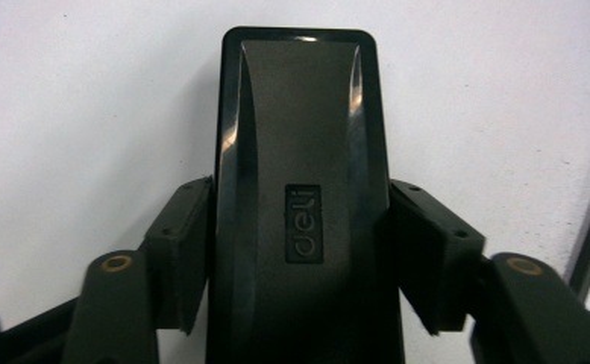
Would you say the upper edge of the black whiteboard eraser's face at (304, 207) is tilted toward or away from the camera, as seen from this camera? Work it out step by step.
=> Normal (right, down, forward): (0.12, -0.25, -0.96)
Result: away from the camera
